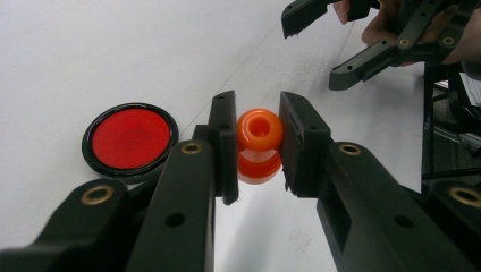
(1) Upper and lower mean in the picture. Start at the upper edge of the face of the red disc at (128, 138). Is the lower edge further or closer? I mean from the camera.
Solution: Closer.
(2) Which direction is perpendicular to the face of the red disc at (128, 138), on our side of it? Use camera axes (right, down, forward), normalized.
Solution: [0.14, -0.57, -0.81]
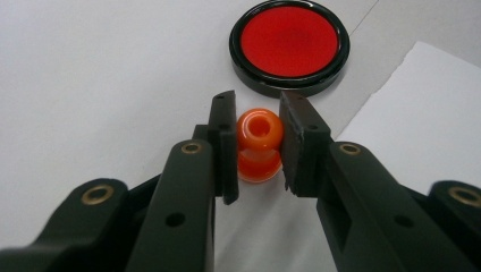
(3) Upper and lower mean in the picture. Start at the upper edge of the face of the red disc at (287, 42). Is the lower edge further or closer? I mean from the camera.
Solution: Closer.
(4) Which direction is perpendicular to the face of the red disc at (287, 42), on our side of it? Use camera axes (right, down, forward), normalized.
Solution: [-0.07, -0.41, -0.91]
